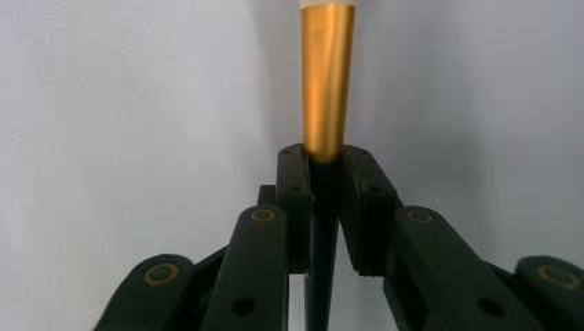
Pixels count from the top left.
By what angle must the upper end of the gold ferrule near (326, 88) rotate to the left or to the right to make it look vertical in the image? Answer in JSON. {"turn": "left", "degrees": 1}
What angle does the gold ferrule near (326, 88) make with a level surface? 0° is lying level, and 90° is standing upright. 5 deg
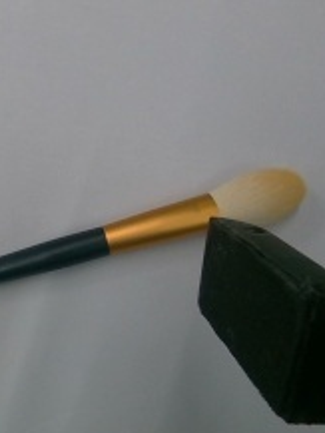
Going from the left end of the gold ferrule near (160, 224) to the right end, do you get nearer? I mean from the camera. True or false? false
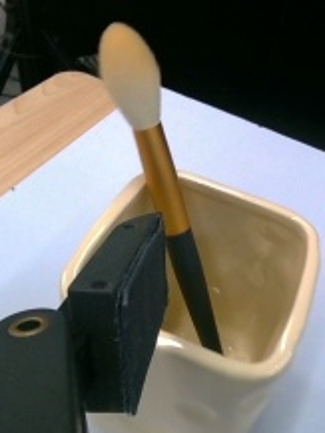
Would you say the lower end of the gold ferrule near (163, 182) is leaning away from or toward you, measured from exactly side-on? away
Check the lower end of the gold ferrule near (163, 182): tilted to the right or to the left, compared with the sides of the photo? right
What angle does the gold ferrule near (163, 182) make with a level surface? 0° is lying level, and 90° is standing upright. 62 deg
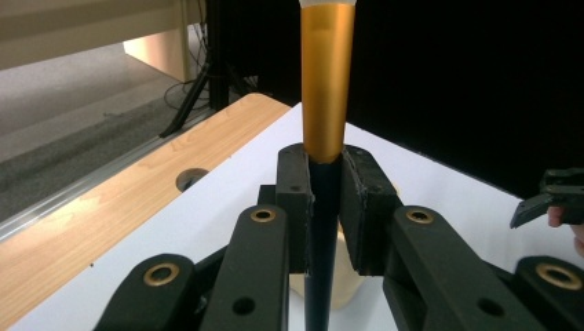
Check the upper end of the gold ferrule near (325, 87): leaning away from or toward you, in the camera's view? toward
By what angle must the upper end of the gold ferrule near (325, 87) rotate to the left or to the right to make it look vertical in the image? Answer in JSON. {"turn": "left", "degrees": 2}
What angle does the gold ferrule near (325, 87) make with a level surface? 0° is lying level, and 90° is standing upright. 75 deg
